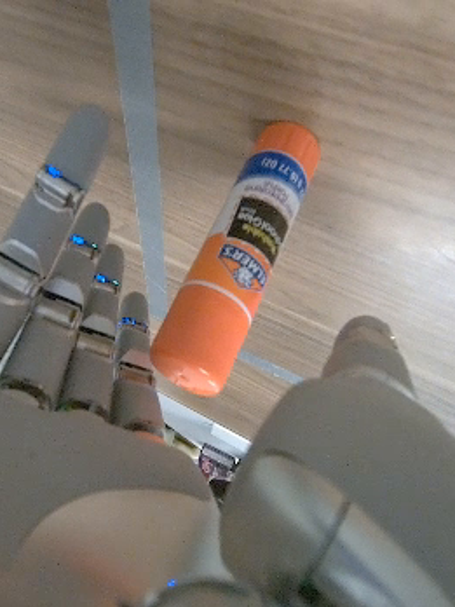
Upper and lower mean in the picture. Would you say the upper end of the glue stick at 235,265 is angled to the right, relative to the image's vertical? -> Yes
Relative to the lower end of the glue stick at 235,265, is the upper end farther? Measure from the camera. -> Yes
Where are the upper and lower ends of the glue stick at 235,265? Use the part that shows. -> 302,125 and 178,386
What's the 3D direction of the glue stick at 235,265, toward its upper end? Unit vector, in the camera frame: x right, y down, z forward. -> [0.39, -0.80, 0.46]
